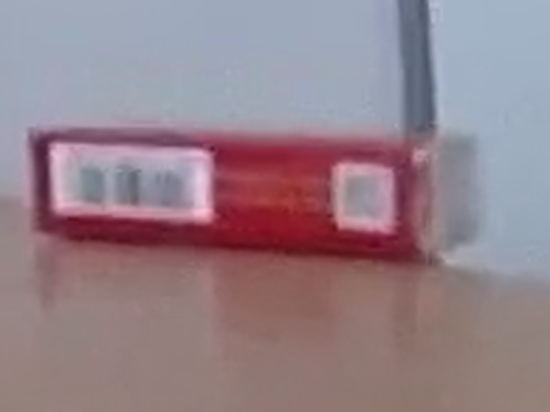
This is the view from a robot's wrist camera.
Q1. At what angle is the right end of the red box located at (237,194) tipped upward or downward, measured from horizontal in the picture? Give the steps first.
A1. Ends: right (444,208); left (29,184)
Result: 3° downward

